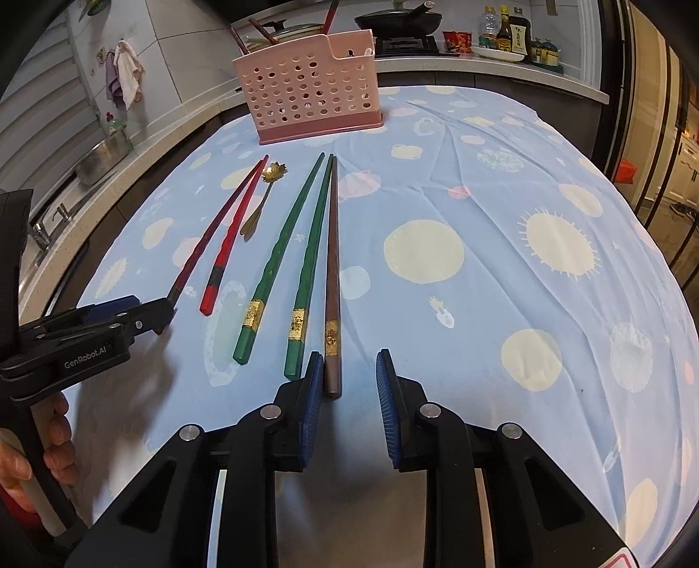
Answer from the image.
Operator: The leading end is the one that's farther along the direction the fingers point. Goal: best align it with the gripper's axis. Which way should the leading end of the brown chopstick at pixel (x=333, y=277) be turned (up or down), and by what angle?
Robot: Turn it 38 deg down.
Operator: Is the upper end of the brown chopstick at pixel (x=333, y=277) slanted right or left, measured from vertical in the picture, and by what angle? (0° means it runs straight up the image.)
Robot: 0 deg.
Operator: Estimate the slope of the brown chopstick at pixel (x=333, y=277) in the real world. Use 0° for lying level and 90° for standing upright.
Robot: 0 deg.
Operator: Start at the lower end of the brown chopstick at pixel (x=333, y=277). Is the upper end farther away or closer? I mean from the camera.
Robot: Farther away.
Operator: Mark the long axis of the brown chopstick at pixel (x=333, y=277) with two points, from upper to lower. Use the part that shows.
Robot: (x=335, y=156) and (x=333, y=400)
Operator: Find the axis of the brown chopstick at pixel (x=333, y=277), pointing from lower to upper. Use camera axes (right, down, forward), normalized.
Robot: (-0.03, -0.78, 0.63)
